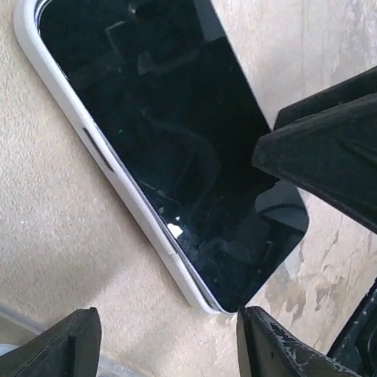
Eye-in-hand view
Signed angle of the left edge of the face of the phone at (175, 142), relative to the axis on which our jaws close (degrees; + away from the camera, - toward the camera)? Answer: -42
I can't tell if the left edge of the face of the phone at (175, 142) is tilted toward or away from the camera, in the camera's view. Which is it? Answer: toward
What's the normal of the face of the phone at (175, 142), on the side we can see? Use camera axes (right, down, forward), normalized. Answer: x=0.67, y=0.02, z=-0.75
